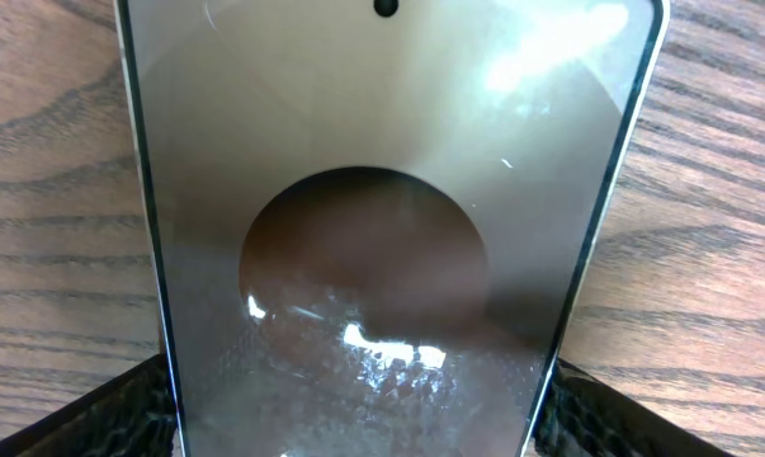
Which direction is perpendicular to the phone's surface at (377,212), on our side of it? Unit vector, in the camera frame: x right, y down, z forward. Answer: (0.03, 0.35, -0.94)
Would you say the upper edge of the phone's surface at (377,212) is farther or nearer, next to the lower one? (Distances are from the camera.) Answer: Nearer.
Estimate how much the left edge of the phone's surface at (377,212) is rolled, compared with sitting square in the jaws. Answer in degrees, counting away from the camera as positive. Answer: 1
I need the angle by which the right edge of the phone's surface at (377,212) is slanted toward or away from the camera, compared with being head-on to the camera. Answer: 1° away.
